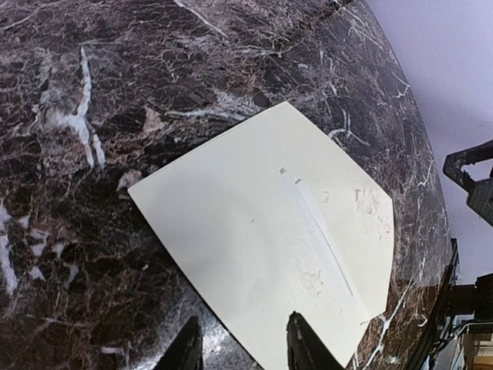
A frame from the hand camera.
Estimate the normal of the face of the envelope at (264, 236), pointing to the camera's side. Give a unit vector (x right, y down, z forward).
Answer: x=0.56, y=-0.17, z=-0.81
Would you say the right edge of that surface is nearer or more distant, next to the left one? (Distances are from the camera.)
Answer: more distant
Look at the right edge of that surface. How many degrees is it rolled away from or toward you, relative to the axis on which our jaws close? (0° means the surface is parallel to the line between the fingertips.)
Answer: 33 deg away
